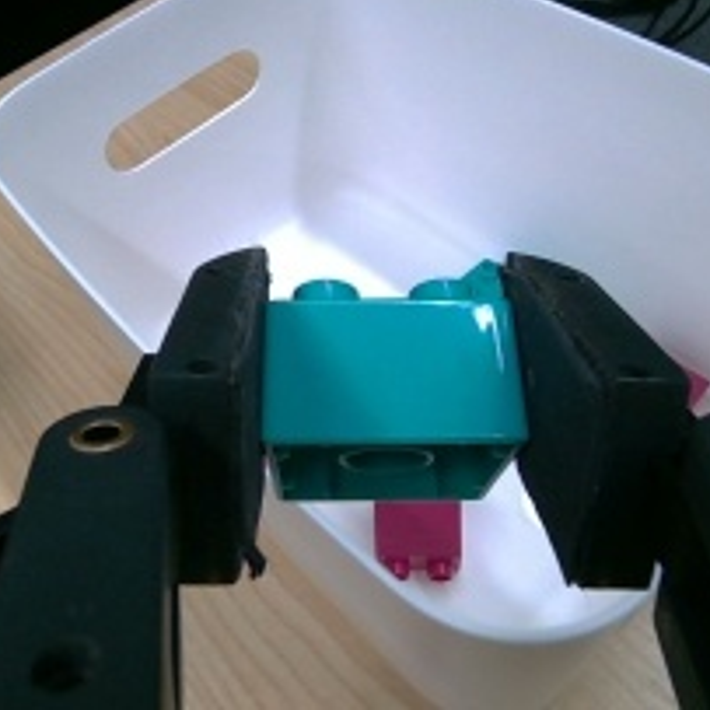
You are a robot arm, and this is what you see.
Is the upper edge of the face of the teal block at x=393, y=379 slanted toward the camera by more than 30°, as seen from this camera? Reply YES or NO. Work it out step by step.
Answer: Normal (right, down, forward): (0.06, -0.38, -0.92)
Result: NO
